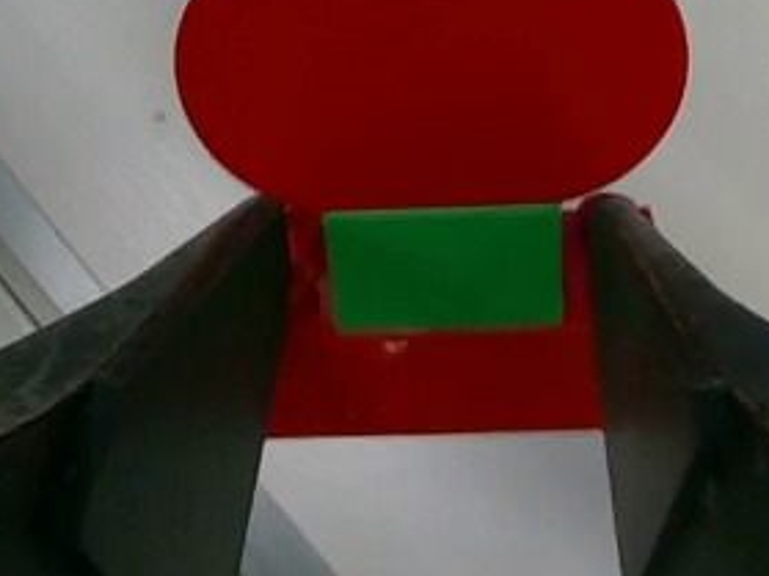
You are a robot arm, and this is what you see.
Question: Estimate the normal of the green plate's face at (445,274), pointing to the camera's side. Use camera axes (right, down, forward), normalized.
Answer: [-0.10, 0.45, -0.89]

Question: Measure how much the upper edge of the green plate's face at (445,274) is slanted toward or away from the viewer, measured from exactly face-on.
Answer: 26° toward

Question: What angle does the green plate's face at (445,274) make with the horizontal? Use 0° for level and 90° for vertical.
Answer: 26°

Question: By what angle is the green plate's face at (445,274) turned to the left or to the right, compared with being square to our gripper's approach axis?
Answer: 1° left

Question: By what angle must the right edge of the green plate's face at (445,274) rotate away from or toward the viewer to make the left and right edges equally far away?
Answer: turn it 3° away from the viewer

